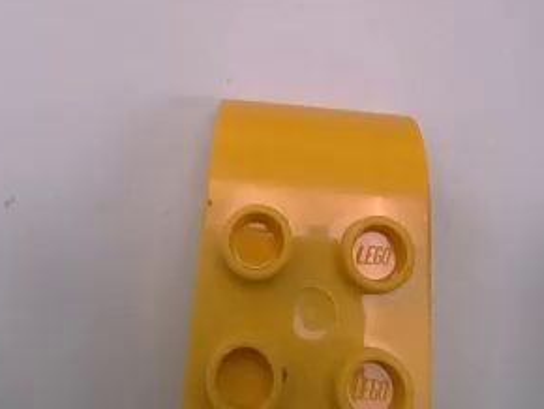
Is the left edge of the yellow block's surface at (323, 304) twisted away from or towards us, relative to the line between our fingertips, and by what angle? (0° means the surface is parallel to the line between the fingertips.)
towards by 6°
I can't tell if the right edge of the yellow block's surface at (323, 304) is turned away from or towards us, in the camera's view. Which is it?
away
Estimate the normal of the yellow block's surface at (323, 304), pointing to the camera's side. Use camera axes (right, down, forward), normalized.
(0.11, -0.09, -0.99)
